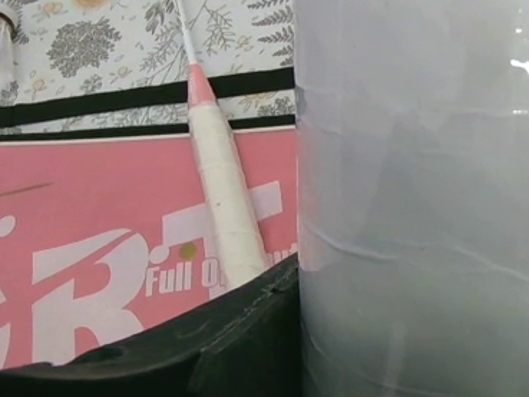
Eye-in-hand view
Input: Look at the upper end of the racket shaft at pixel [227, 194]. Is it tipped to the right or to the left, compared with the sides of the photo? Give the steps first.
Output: Ends: upper [205, 102]; lower [249, 283]
Result: left
